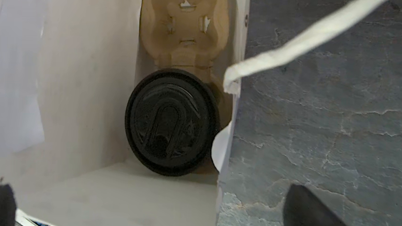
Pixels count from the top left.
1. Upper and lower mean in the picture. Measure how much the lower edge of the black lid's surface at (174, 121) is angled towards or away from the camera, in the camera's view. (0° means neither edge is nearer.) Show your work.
Normal (right, down, forward): (-0.07, -0.09, -0.99)
Result: towards by 4 degrees
